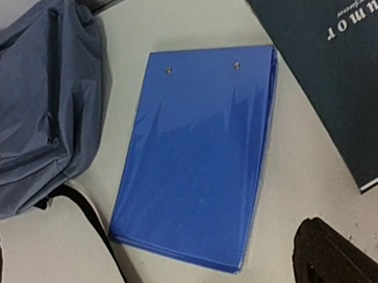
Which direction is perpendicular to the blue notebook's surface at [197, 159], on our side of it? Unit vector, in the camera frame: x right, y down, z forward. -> (-0.48, -0.23, -0.84)
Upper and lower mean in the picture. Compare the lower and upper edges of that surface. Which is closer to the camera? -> The lower edge
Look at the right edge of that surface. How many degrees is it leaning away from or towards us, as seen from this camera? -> Towards us by 28°
